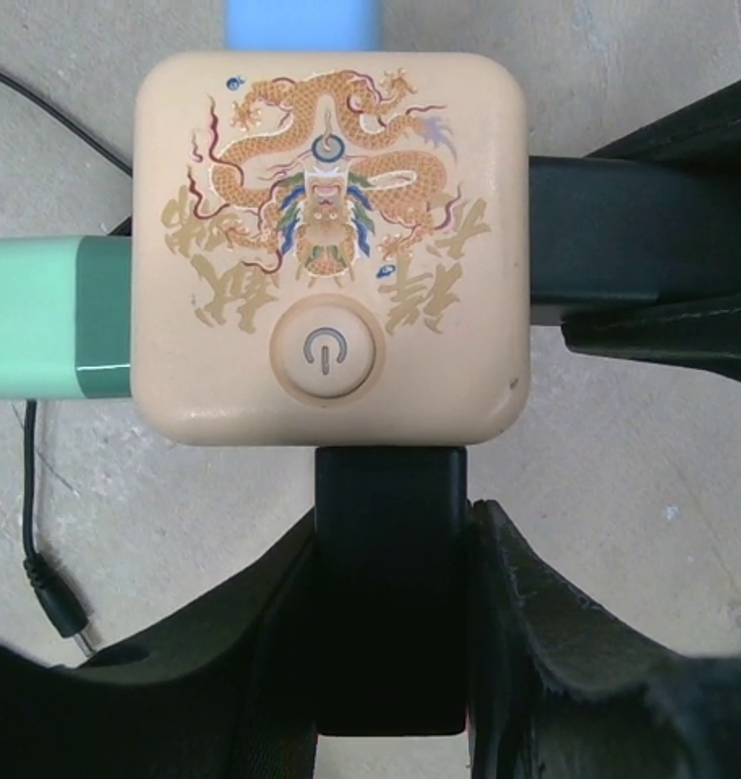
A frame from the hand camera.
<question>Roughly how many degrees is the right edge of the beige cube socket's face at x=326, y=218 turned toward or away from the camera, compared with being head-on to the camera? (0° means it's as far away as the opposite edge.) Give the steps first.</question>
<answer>Normal (right, down, forward): [-0.07, -0.04, -1.00]
Result: Toward by 7 degrees.</answer>
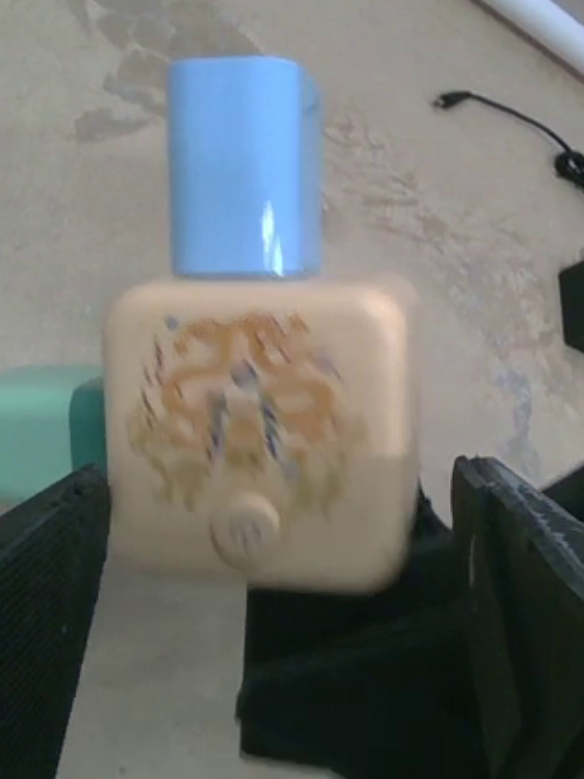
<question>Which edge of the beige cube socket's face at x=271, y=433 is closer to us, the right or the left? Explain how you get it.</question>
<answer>Normal (right, down, forward): [-0.14, -0.19, -0.97]
Result: Right.</answer>
